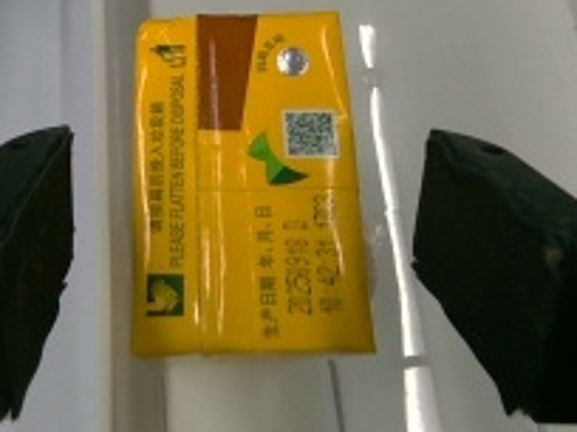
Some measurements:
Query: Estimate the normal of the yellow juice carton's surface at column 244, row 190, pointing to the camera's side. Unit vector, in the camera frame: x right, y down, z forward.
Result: (0.15, -0.23, -0.96)
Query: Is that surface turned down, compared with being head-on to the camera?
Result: No
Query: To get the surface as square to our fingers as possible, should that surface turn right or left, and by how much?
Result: Turn it right by 1°
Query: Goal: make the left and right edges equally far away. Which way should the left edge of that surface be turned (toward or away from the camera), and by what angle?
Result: Turn it away from the camera by 5°
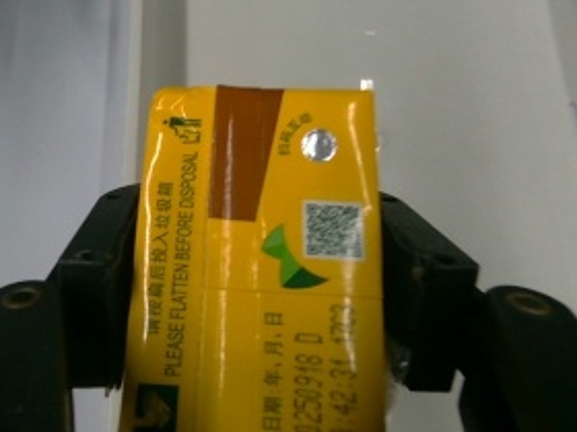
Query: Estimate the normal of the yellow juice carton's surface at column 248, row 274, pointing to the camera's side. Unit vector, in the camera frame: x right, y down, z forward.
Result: (0.18, -0.19, -0.97)
